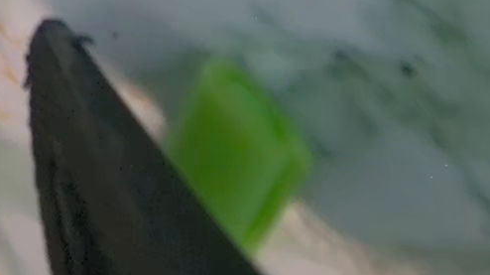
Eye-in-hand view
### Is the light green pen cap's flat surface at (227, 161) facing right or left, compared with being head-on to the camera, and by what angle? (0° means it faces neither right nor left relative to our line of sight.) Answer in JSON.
{"direction": "left", "degrees": 17}

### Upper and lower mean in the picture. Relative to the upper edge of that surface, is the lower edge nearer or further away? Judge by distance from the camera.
further away

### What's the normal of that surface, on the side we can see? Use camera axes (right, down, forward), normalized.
x=-0.22, y=0.50, z=-0.83

